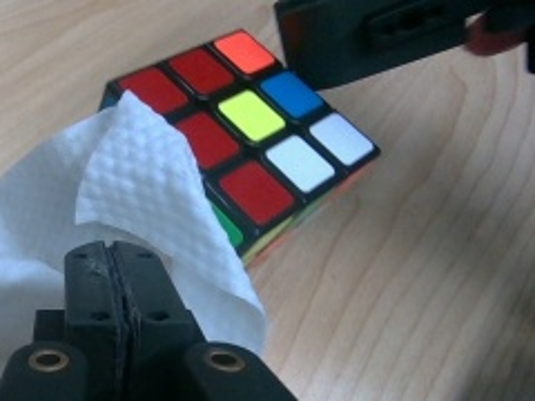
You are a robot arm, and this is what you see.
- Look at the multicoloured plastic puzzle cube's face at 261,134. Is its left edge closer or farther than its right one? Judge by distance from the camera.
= Closer.
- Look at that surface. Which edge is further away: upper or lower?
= The upper edge.
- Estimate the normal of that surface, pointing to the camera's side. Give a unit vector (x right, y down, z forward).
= (0.45, -0.56, -0.69)
